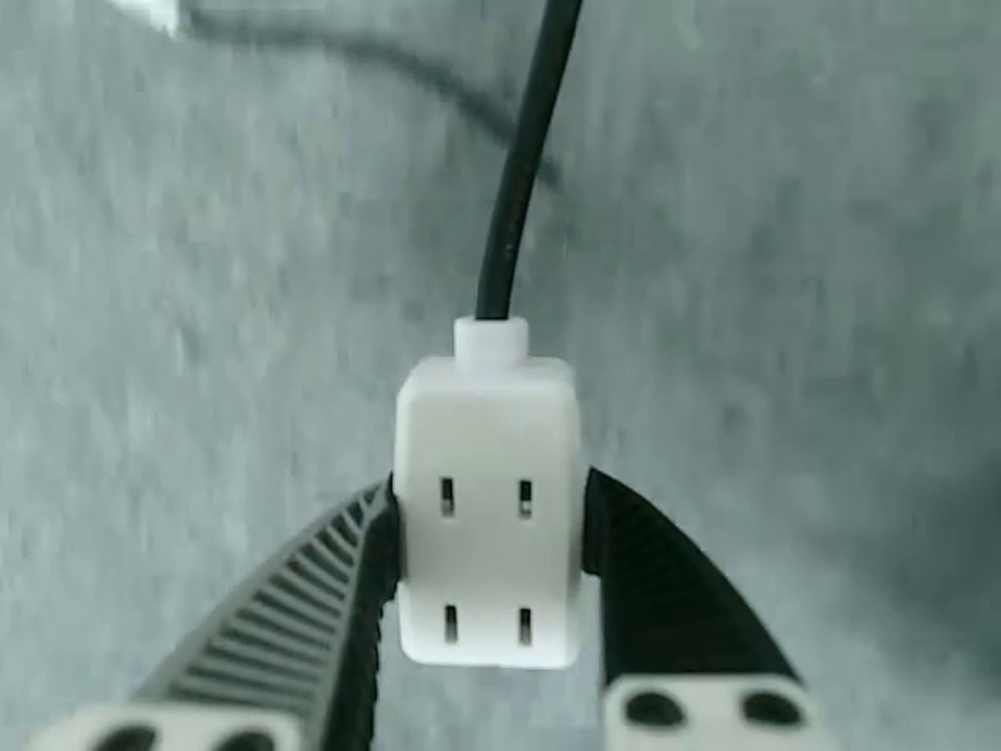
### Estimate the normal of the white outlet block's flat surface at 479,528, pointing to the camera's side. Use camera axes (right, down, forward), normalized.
(-0.10, 0.15, -0.98)

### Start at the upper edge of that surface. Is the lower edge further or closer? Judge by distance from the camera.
further

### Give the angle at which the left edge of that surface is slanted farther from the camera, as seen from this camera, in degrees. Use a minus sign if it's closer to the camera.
8

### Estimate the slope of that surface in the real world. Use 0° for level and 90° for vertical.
16°

